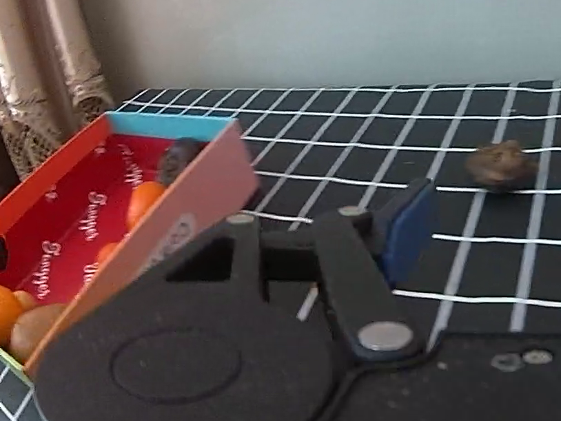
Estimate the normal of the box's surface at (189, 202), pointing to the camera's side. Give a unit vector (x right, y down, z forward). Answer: (0.85, 0.09, -0.52)
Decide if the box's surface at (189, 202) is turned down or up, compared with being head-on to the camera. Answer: Down
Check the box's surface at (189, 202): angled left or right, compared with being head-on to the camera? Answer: Right
